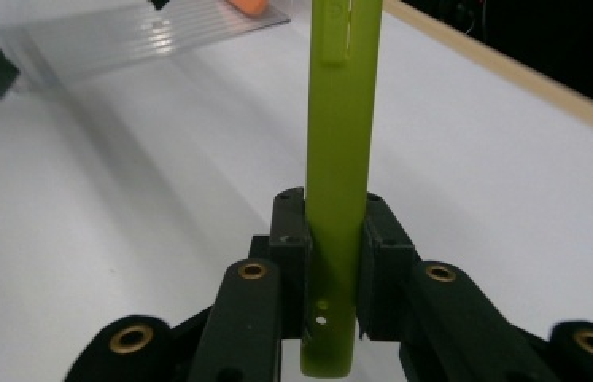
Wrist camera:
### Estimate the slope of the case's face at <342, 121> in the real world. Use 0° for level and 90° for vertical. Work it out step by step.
Normal (right, down, forward): [-0.06, 0.30, -0.95]
Up: [0.12, -0.62, -0.78]
Result: 57 degrees.

